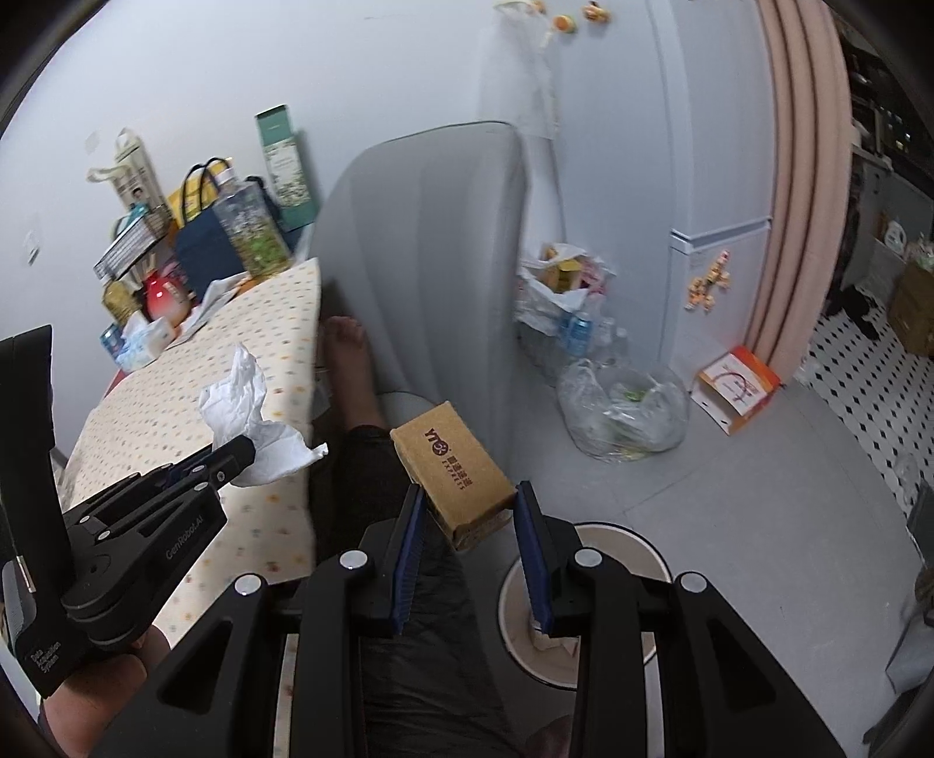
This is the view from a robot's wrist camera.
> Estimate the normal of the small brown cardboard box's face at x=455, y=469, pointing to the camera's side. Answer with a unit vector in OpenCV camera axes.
[-0.05, -0.63, -0.77]
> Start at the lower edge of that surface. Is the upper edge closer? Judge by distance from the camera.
No.
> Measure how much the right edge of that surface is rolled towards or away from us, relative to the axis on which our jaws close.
Towards by 3°.
